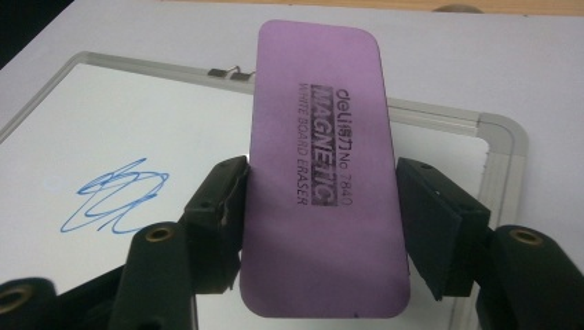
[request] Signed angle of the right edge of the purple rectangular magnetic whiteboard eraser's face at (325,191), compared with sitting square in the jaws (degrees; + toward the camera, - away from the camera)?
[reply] -2
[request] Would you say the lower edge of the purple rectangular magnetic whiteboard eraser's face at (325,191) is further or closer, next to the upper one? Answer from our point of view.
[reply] Closer.
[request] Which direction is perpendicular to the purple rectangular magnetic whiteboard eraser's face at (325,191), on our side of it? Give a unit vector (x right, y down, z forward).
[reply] [0.04, -0.35, -0.94]
